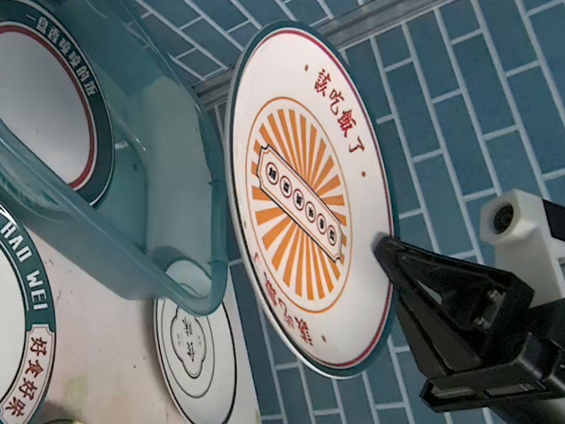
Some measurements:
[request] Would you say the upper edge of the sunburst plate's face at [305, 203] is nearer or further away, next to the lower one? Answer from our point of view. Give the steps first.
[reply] Normal (right, down, forward): (0.83, -0.17, -0.52)
Result: further away
